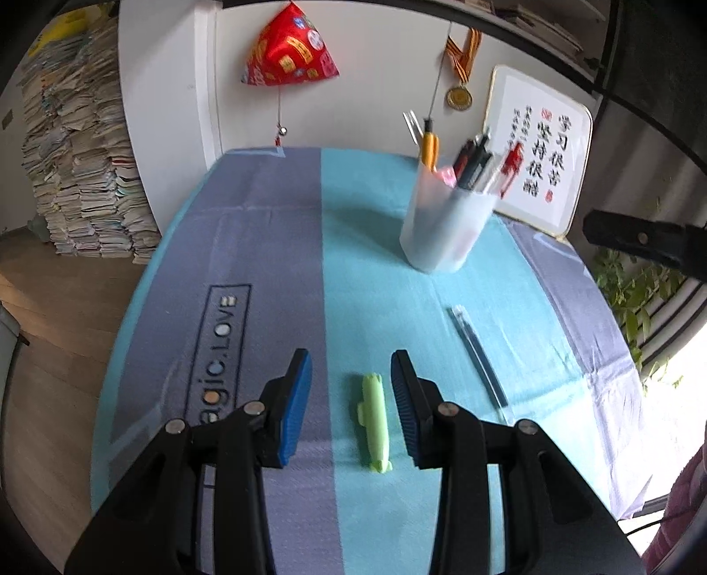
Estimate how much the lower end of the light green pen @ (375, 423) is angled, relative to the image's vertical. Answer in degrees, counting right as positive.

7

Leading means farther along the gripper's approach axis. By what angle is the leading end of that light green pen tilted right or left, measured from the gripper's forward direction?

6 degrees left

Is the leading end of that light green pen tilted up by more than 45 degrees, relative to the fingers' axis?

no

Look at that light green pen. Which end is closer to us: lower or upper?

the lower end

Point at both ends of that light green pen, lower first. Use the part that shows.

(381, 473) and (369, 373)

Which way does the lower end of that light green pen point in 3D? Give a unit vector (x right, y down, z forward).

x=0.08, y=0.76, z=-0.65

